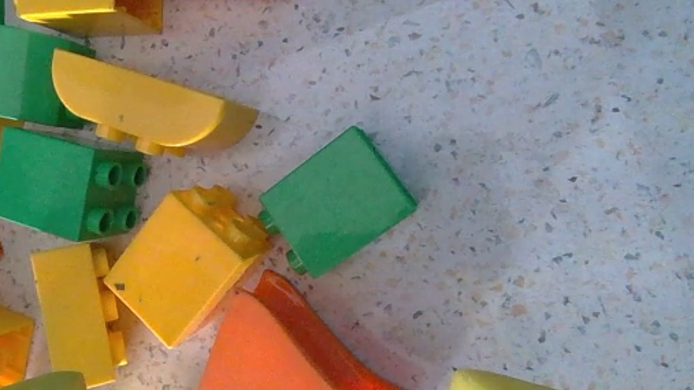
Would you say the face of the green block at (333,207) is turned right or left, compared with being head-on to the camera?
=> Left
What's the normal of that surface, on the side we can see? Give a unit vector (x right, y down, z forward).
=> [-0.16, 0.03, -0.99]
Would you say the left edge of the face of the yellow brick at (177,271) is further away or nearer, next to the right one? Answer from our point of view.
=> Further away
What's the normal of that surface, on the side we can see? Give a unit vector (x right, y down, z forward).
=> [-0.15, 0.02, -0.99]
